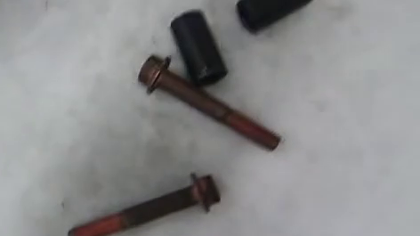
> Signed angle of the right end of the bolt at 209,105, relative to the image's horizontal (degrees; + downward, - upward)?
30
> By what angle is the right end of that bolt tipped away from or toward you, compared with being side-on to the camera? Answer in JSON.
{"direction": "toward", "degrees": 2}
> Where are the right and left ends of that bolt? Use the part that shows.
277,145 and 142,66
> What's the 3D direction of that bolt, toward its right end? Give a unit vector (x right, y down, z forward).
(0.86, 0.51, -0.02)
